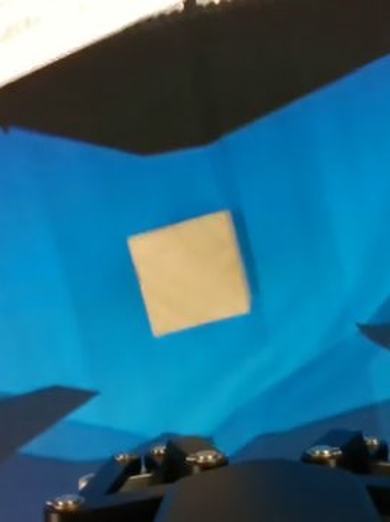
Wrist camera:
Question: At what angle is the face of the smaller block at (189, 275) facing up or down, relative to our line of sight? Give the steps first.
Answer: Normal (right, down, forward): x=-0.11, y=0.09, z=-0.99
Result: 6° down.

